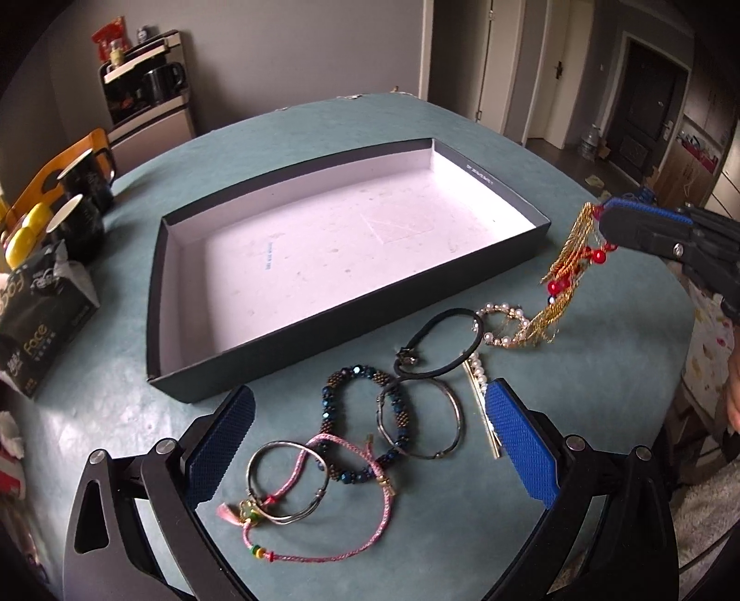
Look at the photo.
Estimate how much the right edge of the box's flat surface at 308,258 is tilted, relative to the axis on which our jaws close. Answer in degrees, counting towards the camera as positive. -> 1
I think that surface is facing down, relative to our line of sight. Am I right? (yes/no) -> No.
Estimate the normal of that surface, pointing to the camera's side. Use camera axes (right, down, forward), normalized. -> [0.00, -0.59, -0.81]
